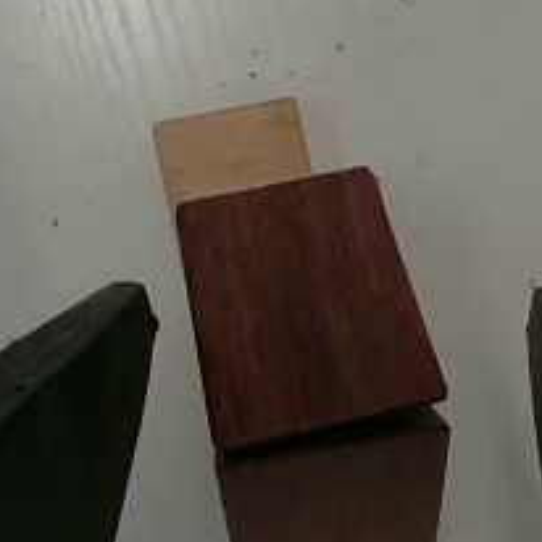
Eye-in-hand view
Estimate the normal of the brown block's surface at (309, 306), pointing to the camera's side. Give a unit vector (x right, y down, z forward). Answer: x=0.04, y=-0.60, z=-0.80
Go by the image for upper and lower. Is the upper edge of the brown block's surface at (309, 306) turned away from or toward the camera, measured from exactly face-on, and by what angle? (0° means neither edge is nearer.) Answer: 35 deg away from the camera
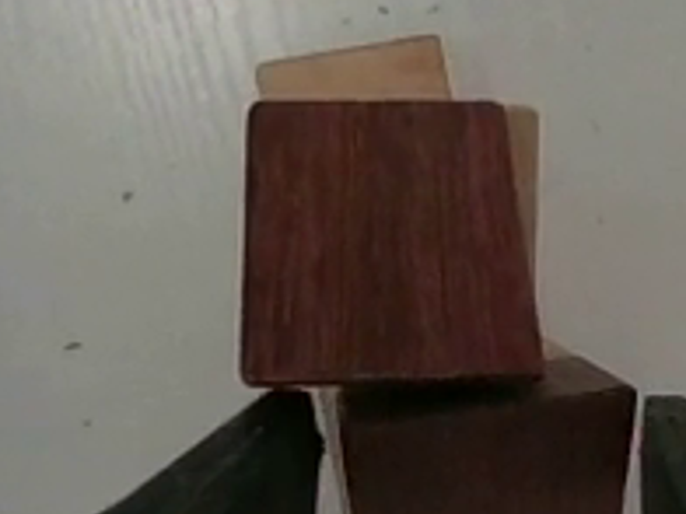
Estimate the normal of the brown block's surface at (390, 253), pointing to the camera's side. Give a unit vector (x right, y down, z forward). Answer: x=0.07, y=-0.38, z=-0.92
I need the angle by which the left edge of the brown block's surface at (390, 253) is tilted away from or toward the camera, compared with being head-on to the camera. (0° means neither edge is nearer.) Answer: 6 deg toward the camera
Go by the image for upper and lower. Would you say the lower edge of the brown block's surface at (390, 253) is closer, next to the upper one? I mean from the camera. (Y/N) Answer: Y
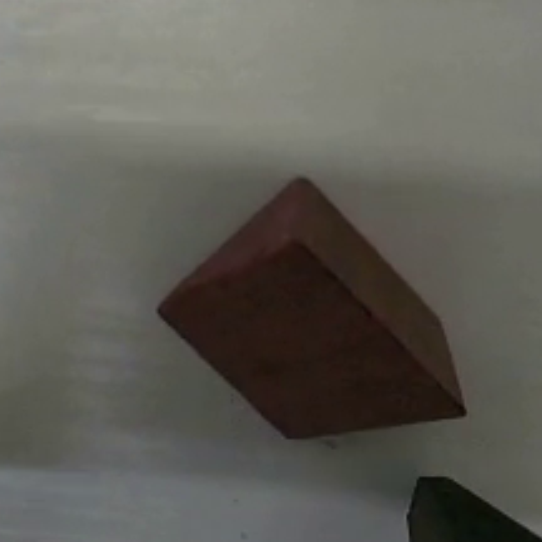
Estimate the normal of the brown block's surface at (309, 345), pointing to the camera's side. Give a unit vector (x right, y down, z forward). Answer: x=-0.51, y=0.64, z=-0.57
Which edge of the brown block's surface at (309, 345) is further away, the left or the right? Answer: The left edge
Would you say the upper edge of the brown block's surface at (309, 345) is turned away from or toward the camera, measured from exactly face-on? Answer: Toward the camera
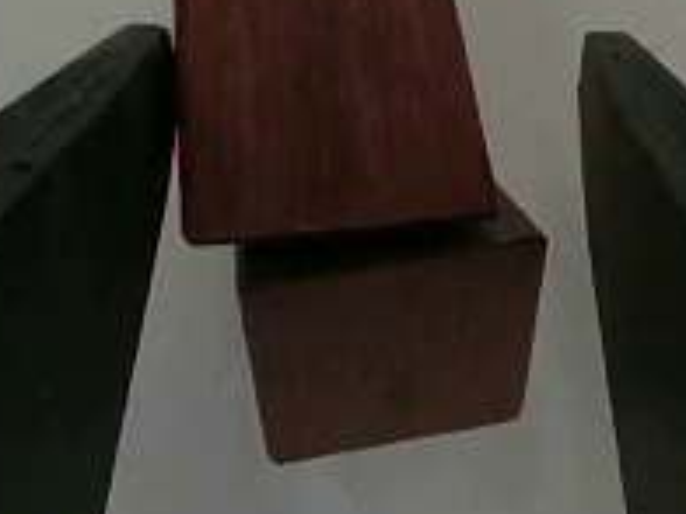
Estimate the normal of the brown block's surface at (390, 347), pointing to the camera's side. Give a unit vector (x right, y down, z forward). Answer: x=0.16, y=0.82, z=-0.55
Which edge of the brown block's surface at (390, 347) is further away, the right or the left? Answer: The right edge
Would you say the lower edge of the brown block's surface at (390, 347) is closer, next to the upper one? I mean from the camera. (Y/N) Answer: N
